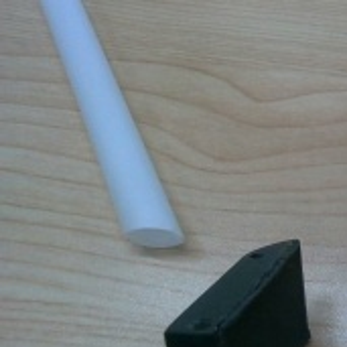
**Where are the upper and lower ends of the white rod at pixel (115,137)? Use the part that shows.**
(59,0) and (160,250)

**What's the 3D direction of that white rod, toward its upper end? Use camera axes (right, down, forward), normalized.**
(-0.24, -0.65, 0.72)

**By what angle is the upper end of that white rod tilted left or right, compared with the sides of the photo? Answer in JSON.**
{"direction": "left", "degrees": 22}

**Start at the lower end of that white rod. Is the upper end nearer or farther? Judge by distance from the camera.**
farther

